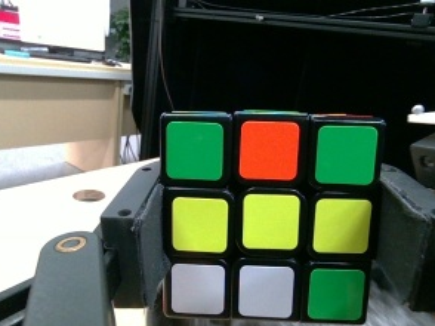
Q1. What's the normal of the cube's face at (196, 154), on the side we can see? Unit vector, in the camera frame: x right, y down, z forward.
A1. (-0.10, 0.13, -0.99)

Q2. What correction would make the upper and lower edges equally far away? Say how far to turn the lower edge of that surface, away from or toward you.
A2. turn it 6 deg toward me

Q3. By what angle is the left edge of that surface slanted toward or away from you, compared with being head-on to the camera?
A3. 10 deg away

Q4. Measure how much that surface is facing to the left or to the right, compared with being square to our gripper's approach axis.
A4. 3 deg left

